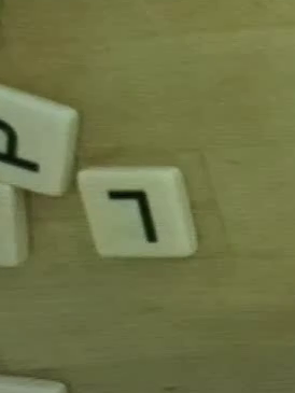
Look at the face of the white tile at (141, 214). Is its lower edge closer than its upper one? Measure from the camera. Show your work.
Normal (right, down, forward): [-0.50, 0.33, -0.80]
Result: nope
